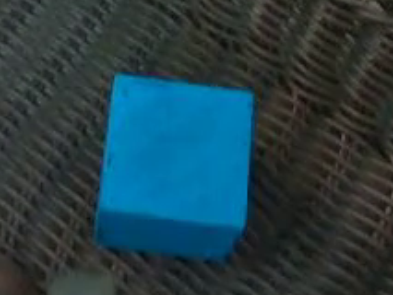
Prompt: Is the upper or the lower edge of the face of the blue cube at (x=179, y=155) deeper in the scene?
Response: the upper edge

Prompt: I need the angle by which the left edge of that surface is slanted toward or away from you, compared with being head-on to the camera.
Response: 6° toward me

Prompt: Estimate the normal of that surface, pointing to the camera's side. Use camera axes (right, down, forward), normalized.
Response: [0.12, -0.31, -0.94]

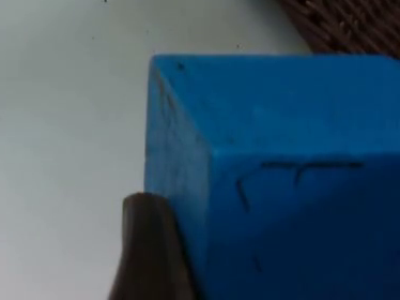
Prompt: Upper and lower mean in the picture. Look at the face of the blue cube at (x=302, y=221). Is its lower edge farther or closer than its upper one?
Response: farther

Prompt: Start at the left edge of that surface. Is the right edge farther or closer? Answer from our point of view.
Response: farther

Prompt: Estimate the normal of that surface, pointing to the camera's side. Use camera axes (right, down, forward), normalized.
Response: [0.24, 0.29, -0.93]

